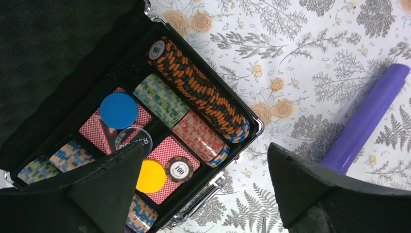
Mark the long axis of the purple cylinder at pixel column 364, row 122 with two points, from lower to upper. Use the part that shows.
column 331, row 171 and column 403, row 64
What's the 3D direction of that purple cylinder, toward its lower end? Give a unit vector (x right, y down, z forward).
[-0.53, 0.85, 0.05]
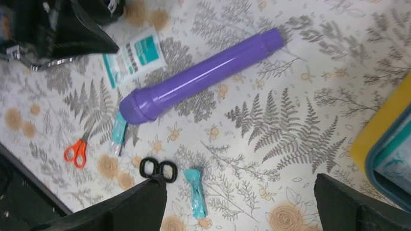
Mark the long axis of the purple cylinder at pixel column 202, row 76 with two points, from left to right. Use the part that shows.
column 123, row 118 and column 280, row 34
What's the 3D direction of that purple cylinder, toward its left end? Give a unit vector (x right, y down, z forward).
[-0.86, 0.43, 0.28]
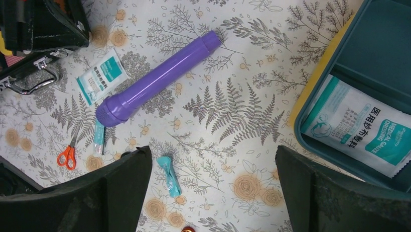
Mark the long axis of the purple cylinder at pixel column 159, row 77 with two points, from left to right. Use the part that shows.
column 100, row 122 and column 216, row 35
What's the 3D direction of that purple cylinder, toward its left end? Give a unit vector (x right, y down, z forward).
[-0.81, 0.54, 0.21]
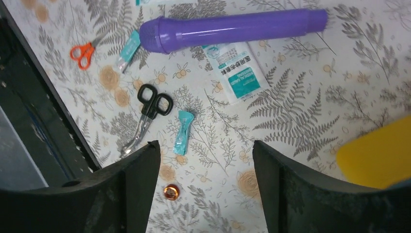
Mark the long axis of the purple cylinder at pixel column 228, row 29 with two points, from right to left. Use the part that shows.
column 327, row 19 and column 140, row 39
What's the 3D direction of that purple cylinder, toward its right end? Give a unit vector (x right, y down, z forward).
[0.98, -0.02, -0.21]
